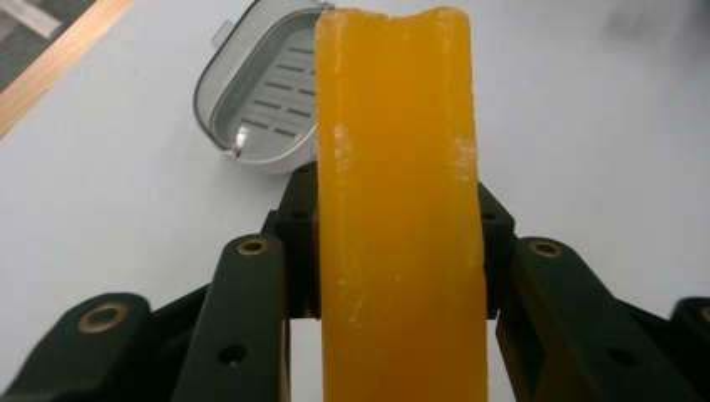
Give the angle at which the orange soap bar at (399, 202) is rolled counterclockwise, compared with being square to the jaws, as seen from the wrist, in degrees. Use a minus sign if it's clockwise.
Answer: 1
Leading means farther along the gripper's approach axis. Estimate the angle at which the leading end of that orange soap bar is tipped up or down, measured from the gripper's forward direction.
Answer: 67° up
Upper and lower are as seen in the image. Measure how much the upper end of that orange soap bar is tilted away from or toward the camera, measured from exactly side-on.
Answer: 7° away
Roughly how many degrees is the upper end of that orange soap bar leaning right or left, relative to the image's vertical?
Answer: 2° left
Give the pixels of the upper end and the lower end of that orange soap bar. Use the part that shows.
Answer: (392, 3) and (404, 401)
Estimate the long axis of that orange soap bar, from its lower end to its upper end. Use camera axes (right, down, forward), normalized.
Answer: (-0.02, -1.00, 0.10)
